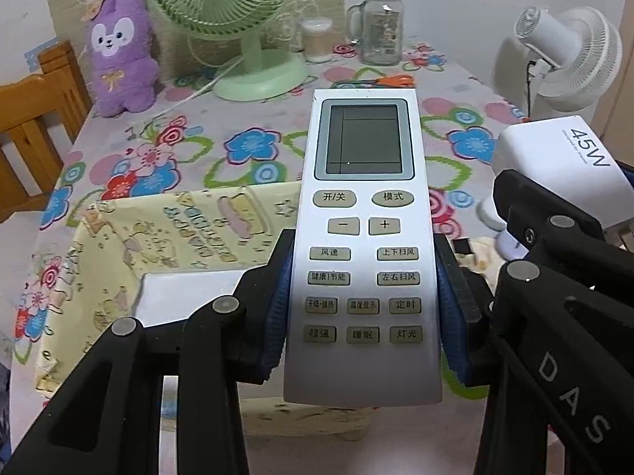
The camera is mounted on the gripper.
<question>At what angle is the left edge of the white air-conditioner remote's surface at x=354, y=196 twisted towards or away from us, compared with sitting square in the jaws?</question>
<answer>away by 1°</answer>
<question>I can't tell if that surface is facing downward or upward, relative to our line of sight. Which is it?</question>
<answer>up</answer>
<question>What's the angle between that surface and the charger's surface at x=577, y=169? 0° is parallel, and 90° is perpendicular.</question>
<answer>6°</answer>
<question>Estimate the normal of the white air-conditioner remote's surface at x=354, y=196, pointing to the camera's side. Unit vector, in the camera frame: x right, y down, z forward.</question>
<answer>x=-0.11, y=-0.42, z=-0.90</answer>
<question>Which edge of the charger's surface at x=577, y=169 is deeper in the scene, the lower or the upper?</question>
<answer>upper</answer>
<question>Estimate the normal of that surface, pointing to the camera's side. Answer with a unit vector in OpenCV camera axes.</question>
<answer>x=-0.19, y=-0.47, z=-0.86</answer>
